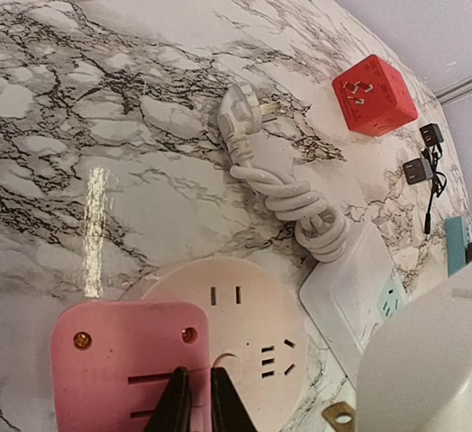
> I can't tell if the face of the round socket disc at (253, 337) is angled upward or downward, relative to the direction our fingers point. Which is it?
Up.
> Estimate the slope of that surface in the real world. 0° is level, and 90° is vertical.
1°.
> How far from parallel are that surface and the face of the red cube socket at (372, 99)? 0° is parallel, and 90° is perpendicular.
89°.
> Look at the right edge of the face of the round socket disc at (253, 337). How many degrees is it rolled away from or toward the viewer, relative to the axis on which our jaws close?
Away by 29°.
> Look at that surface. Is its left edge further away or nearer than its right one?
Nearer.
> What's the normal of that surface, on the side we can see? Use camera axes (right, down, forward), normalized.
(0.57, -0.22, -0.79)
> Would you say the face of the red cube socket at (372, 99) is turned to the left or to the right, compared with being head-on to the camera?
Left.
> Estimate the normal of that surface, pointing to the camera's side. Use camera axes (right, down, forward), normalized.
(-0.80, 0.13, -0.59)
